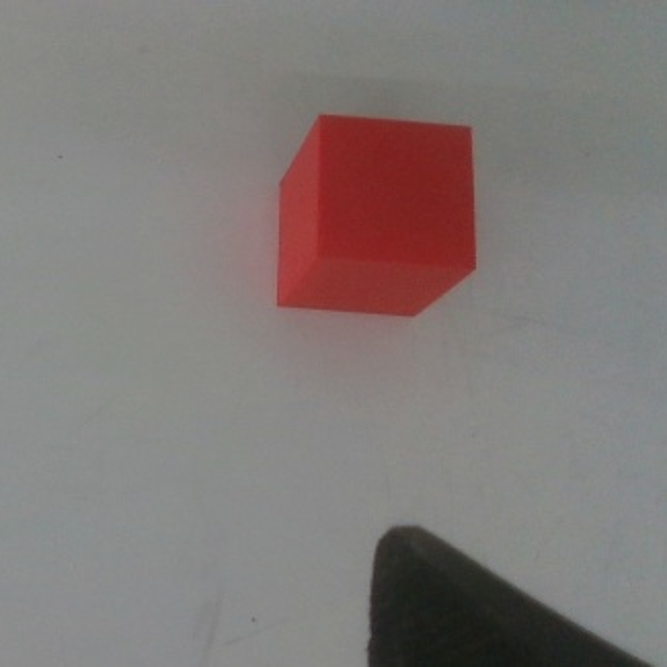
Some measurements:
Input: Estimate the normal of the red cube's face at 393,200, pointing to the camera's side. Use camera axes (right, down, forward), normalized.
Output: x=0.26, y=-0.27, z=-0.93
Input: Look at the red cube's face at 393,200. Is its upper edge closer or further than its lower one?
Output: Further
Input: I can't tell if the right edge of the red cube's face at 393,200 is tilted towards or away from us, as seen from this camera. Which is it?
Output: Away
